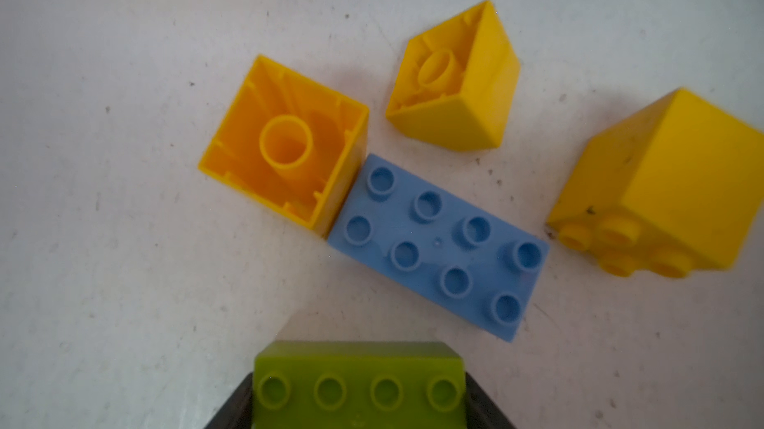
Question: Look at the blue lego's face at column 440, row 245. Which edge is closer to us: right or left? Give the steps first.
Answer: Normal (right, down, forward): x=0.09, y=-0.17, z=-0.98
Result: Left.

